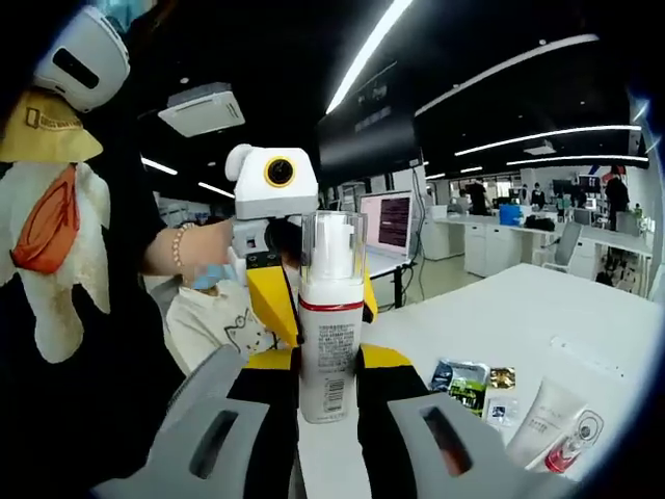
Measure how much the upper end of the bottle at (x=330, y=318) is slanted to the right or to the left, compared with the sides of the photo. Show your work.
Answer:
Ends: upper (x=334, y=212); lower (x=326, y=423)
Result: Right by 2°
